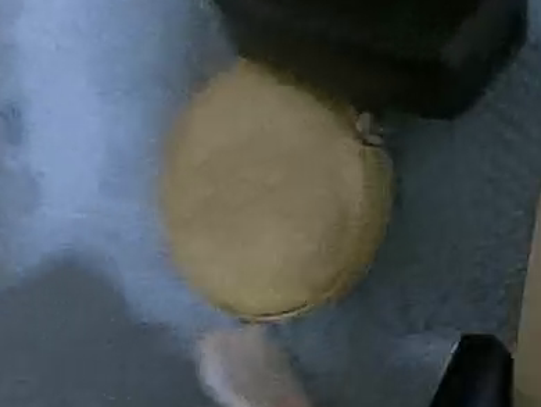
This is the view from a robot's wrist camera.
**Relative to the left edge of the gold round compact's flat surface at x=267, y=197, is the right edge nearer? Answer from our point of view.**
Yes.

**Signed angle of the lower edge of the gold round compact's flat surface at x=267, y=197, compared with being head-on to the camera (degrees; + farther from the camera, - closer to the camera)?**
-6

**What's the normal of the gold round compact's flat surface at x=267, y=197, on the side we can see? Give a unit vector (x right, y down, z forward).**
(-0.48, -0.08, -0.87)

